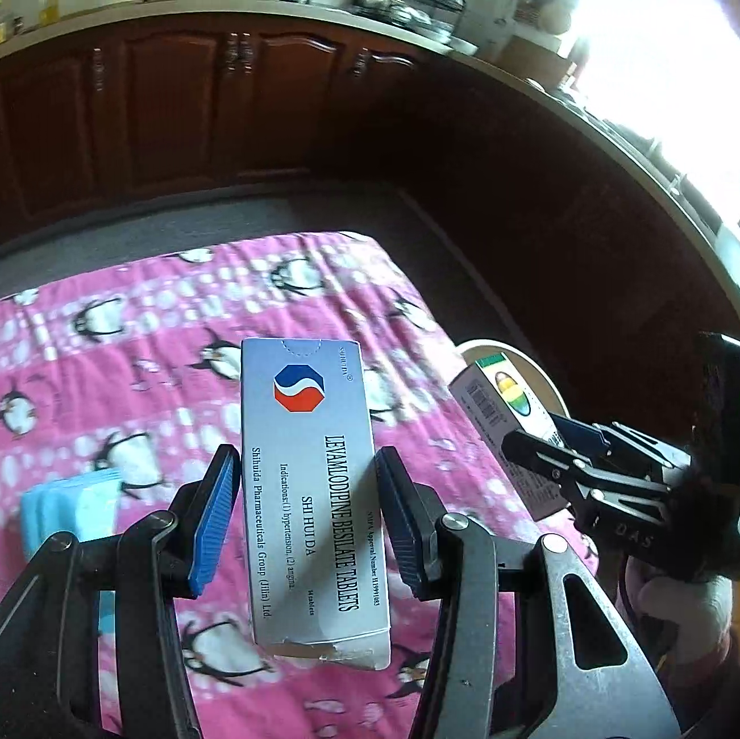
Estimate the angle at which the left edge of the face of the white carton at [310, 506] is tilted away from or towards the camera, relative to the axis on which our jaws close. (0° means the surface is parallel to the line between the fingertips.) 5 degrees towards the camera.
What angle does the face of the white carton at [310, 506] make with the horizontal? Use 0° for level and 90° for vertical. 5 degrees.
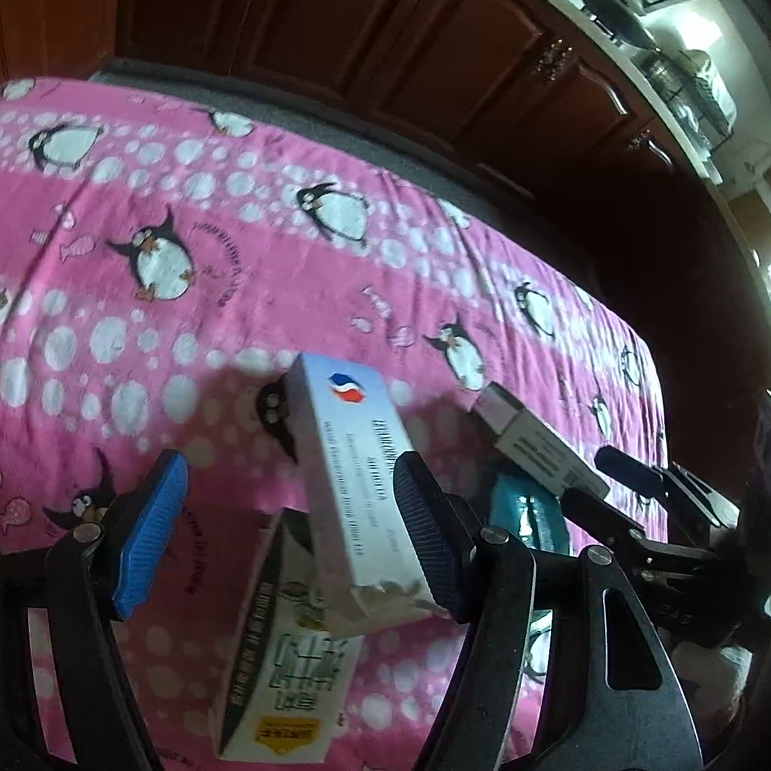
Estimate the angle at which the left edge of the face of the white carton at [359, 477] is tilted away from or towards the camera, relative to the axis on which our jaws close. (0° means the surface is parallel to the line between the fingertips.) 19 degrees towards the camera.
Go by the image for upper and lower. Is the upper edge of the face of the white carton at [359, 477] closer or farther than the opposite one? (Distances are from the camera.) Farther.
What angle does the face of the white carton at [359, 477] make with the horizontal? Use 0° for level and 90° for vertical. 27 degrees.
